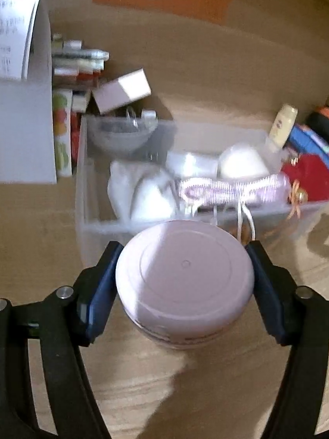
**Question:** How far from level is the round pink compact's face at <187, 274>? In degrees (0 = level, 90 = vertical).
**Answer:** 10 degrees

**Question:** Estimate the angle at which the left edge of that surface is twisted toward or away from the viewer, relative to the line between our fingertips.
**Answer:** 2 degrees toward

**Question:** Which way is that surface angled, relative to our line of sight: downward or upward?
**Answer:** up

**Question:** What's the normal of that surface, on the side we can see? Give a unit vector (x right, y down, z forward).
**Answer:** (-0.01, -0.67, -0.74)

